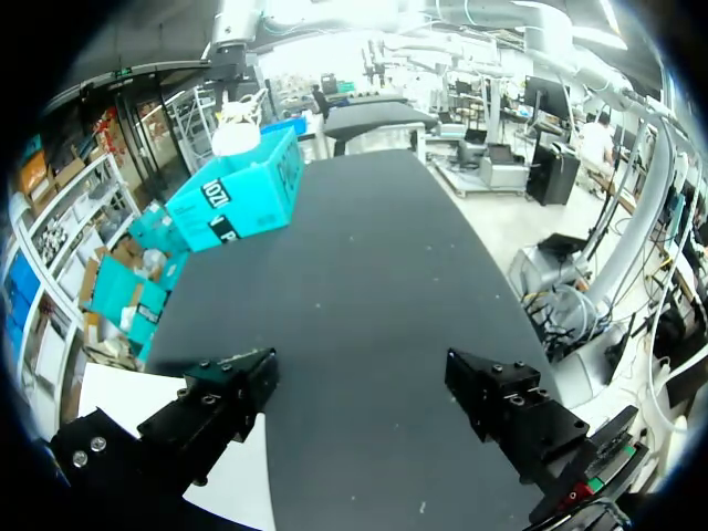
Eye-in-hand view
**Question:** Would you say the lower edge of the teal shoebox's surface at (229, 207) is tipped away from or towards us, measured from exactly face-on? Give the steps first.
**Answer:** Normal (right, down, forward): [0.12, 0.70, -0.71]
Result: away from us

